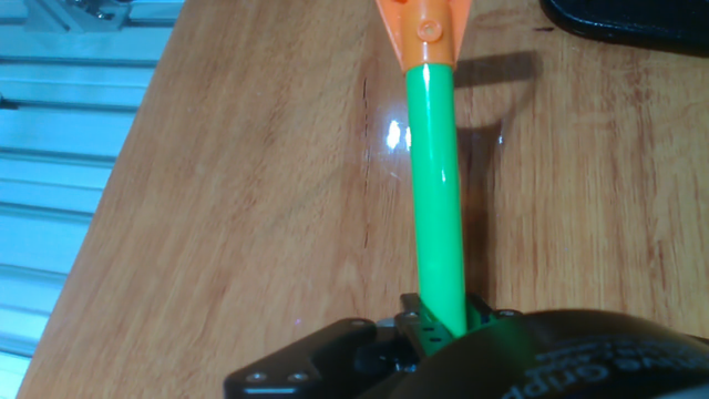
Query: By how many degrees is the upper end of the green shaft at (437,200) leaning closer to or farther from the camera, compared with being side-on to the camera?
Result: 2° farther from the camera
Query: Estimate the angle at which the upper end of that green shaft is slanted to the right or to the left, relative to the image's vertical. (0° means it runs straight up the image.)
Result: 4° to the left
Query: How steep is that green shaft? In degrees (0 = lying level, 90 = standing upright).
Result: 25°
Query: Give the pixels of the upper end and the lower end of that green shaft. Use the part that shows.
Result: (429,64) and (446,336)
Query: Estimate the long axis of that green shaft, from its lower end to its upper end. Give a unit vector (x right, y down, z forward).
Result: [-0.06, -1.00, 0.04]
